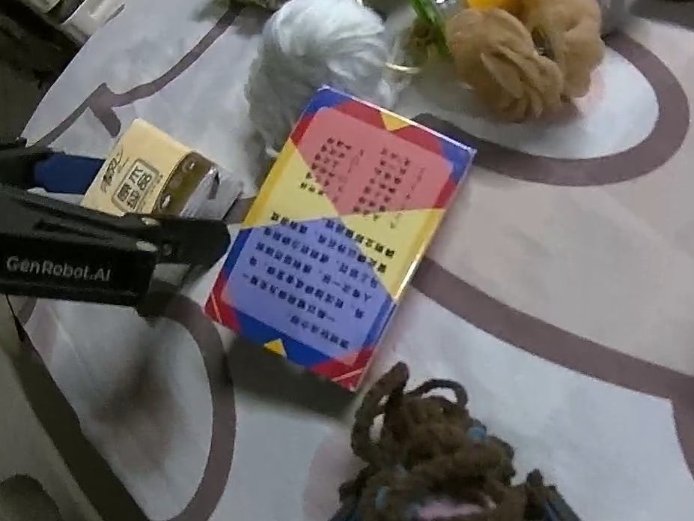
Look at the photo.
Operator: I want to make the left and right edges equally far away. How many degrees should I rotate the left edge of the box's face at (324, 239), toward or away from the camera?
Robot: turn it toward the camera by 14°
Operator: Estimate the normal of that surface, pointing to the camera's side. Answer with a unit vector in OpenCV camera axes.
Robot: x=-0.20, y=-0.08, z=-0.98
